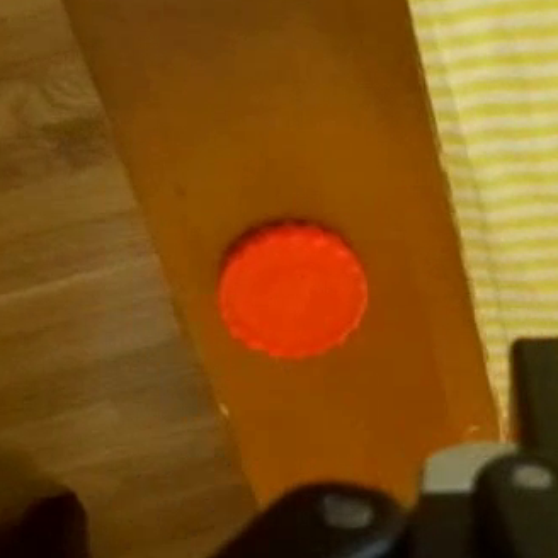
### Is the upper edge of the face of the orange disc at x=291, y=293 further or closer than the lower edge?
closer

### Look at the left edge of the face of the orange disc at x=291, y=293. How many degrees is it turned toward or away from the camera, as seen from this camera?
3° toward the camera

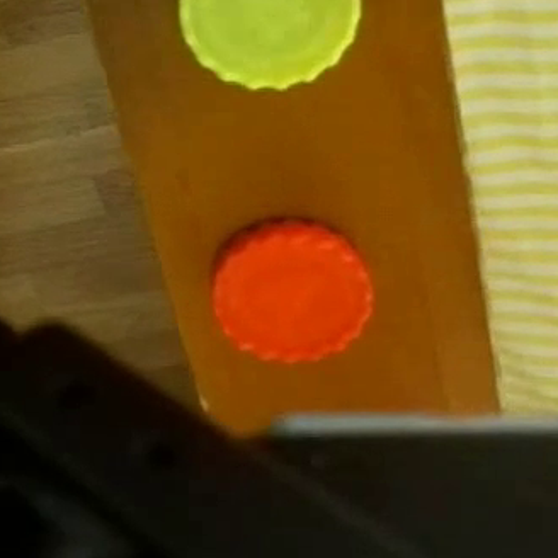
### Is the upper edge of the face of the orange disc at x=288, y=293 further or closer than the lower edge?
closer

